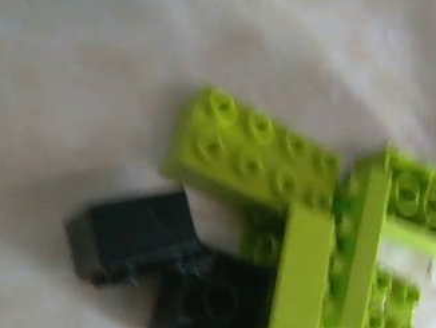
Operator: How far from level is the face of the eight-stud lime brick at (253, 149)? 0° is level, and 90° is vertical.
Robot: 3 degrees
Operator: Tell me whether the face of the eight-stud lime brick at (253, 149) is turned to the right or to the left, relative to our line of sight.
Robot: to the right
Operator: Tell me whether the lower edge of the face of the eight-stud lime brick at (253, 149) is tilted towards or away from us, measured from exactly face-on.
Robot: towards us
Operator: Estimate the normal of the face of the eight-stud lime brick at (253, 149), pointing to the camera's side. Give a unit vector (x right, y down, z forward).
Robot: [0.46, -0.22, -0.86]
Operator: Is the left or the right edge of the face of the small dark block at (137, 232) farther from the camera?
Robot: the right edge
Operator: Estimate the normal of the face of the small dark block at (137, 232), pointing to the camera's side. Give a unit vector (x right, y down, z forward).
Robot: [0.46, -0.26, -0.85]
